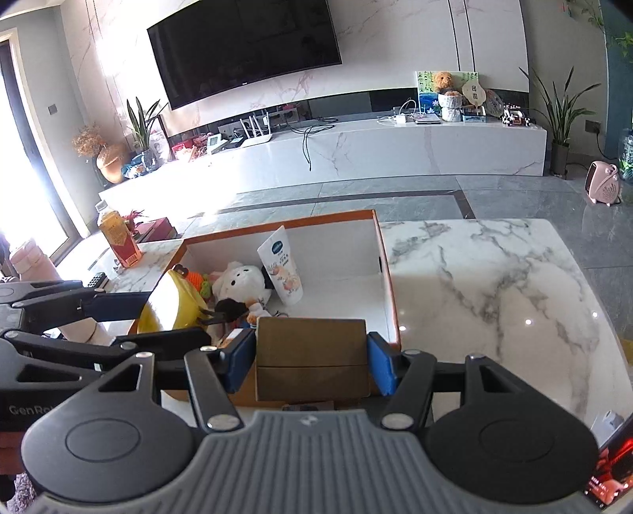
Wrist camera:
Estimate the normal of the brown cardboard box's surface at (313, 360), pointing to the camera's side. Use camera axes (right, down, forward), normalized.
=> x=0.08, y=-0.31, z=-0.95
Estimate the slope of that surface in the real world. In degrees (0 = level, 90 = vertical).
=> 37 degrees
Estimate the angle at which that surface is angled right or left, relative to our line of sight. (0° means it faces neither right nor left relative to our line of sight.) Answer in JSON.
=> {"direction": "right", "degrees": 4}
